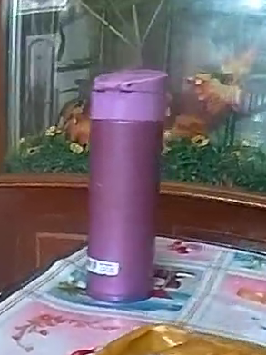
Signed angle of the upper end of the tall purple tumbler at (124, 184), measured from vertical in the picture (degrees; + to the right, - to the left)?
3
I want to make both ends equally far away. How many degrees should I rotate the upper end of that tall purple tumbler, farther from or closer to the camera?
turn it farther from the camera by 8°
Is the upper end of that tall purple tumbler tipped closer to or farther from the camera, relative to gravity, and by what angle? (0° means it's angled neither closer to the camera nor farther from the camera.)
farther from the camera by 1°
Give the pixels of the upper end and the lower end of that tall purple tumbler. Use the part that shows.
(131, 69) and (118, 302)
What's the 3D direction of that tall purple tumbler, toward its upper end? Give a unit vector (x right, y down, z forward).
(0.05, -0.99, -0.12)
